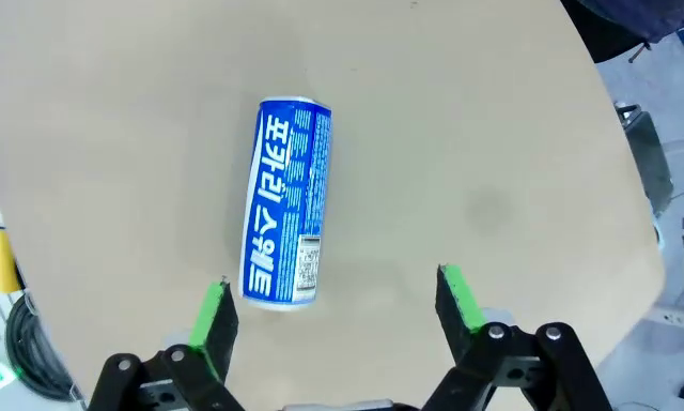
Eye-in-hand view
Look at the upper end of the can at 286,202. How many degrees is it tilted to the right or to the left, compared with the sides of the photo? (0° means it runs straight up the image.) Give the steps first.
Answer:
Ends: upper 299,96; lower 276,308
Result: right by 6°
